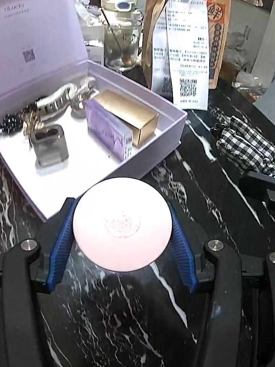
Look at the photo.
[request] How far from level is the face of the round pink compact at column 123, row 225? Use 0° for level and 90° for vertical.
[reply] 13°.
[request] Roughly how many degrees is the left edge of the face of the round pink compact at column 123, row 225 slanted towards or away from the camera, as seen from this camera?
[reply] Towards by 3°.
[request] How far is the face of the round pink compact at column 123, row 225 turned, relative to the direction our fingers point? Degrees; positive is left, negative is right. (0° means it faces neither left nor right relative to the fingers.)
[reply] -2
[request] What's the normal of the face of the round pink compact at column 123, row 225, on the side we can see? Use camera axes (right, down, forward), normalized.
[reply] (0.11, -0.31, -0.94)
